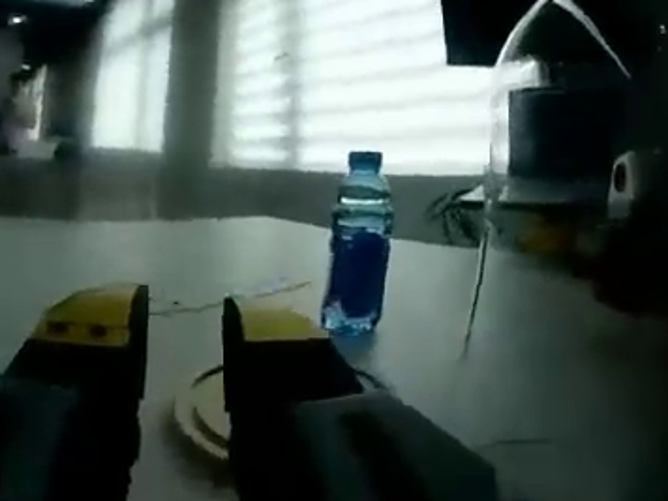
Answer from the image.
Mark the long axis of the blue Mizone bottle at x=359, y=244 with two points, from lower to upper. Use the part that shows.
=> x=347, y=334 and x=366, y=152
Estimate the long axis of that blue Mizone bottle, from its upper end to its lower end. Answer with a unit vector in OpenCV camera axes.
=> [-0.08, 0.98, 0.16]
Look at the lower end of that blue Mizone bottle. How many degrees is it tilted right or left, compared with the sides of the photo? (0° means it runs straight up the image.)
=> 6° left
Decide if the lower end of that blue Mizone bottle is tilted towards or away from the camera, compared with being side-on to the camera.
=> away
